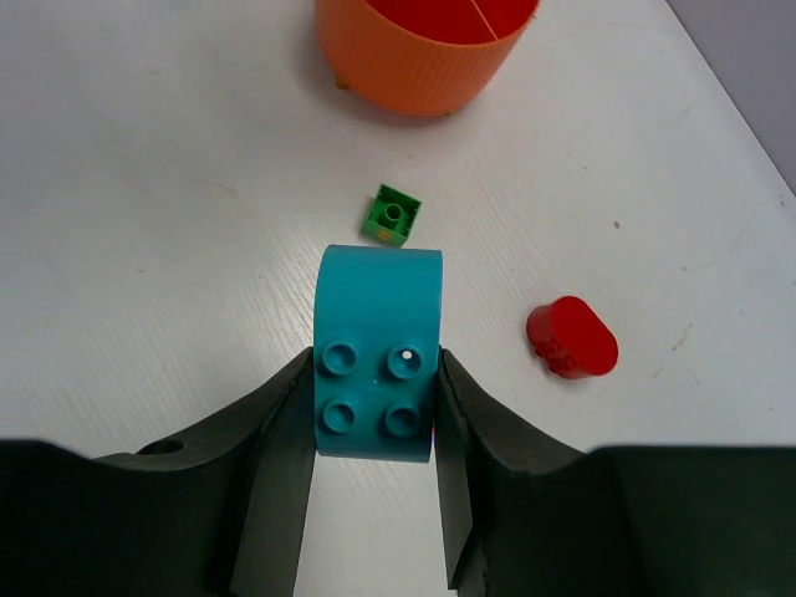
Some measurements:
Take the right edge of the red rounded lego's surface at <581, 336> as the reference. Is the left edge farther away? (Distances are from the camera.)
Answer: no
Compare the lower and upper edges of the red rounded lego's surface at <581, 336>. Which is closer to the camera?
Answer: lower
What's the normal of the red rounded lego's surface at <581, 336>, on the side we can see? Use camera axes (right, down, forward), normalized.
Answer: [0.25, -0.24, -0.94]
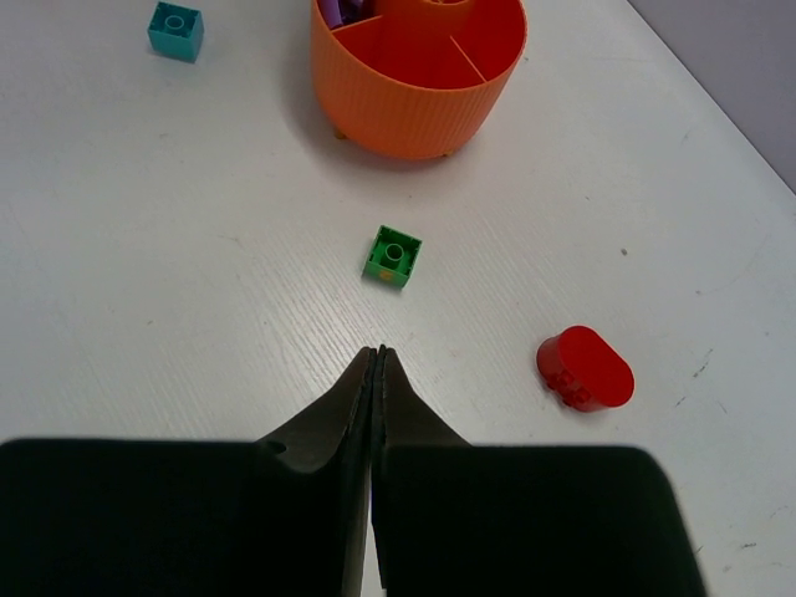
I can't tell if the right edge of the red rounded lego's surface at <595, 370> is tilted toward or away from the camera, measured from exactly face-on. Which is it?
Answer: away
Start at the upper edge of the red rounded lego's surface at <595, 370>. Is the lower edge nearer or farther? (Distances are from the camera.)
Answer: nearer
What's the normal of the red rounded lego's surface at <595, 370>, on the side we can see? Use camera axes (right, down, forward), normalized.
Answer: [0.18, -0.33, -0.93]
